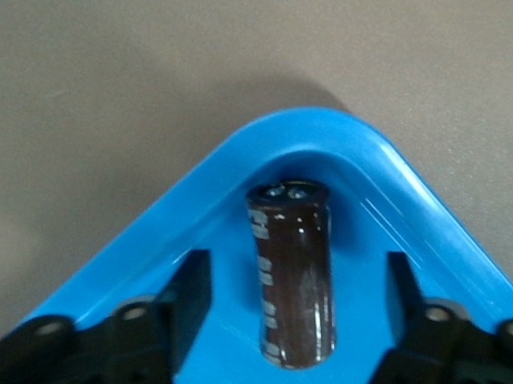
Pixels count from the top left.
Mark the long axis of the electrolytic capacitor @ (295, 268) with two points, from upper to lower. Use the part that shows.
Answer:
(290, 179) and (301, 369)
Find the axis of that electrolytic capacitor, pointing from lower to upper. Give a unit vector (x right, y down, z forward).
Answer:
(-0.08, -0.94, -0.33)
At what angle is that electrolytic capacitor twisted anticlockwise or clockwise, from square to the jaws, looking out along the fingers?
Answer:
Anticlockwise by 1°.
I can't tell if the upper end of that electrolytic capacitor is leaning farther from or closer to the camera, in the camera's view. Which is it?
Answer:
Closer.
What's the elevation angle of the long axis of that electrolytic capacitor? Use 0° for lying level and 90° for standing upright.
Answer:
0°.
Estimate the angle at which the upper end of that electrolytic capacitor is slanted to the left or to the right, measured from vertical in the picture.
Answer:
Left by 3°.
